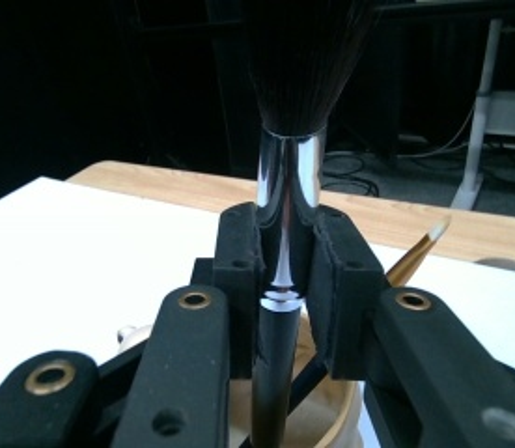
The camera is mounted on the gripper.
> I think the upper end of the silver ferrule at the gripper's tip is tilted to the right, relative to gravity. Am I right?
Yes.
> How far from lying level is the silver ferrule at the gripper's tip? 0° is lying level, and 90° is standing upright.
78°.
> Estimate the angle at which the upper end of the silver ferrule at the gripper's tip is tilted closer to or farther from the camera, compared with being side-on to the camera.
Closer to the camera by 25°.
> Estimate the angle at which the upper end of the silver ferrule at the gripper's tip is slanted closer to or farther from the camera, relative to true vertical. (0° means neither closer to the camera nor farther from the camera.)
Farther from the camera by 9°.
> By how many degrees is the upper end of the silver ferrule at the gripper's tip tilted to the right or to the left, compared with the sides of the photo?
To the right by 2°.
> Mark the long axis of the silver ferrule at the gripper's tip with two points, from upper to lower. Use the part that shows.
(290, 129) and (284, 307)
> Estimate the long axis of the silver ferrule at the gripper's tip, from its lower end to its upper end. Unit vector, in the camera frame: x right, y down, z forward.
[0.00, -0.91, -0.42]
